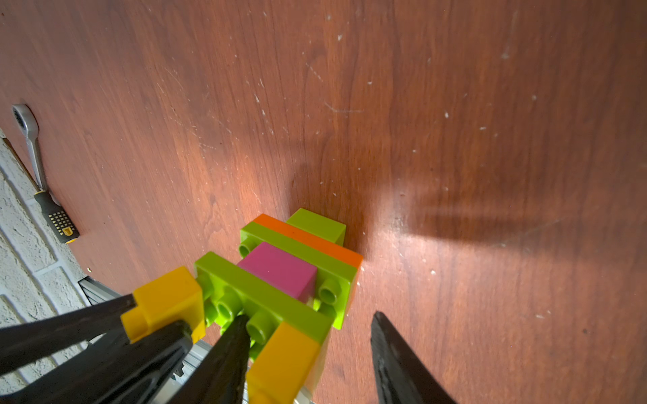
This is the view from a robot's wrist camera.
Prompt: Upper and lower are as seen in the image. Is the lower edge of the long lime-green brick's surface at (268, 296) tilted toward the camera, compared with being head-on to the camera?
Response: Yes

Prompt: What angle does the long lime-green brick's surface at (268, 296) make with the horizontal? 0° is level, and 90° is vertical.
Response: 82 degrees

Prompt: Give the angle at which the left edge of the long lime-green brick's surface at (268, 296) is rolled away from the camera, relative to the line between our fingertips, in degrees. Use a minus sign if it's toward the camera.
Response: -4

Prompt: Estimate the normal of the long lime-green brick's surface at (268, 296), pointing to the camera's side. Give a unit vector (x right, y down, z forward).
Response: x=0.09, y=-0.80, z=-0.60

